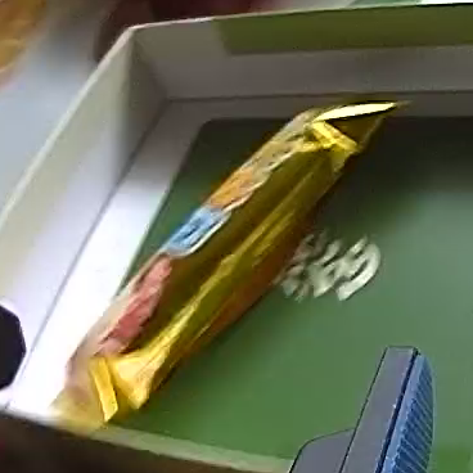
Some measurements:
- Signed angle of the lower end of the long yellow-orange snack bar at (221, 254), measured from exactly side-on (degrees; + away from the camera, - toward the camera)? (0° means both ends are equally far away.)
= -15
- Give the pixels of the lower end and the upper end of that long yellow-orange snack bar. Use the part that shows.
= (74, 426) and (376, 87)
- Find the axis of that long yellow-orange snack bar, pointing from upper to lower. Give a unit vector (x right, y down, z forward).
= x=-0.66, y=0.71, z=-0.26
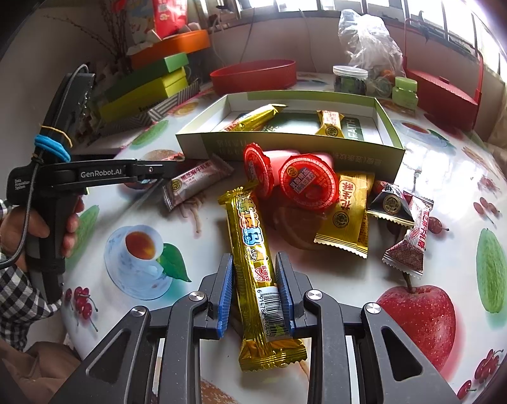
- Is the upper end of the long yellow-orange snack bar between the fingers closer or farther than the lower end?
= Farther.
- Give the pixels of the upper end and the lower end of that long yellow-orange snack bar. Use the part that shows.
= (239, 184) and (269, 368)
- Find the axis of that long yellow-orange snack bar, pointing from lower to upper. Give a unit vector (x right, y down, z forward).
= x=-0.15, y=-0.75, z=0.64
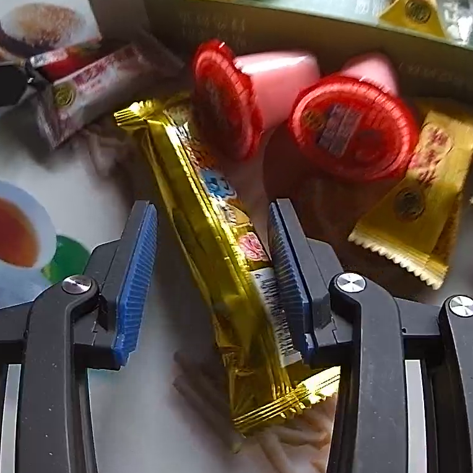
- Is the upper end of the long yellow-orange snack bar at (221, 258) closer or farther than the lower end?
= Farther.
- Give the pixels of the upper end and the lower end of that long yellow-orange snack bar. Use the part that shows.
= (156, 95) and (292, 416)
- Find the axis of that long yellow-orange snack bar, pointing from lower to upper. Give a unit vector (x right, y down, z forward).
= x=-0.39, y=-0.88, z=0.27
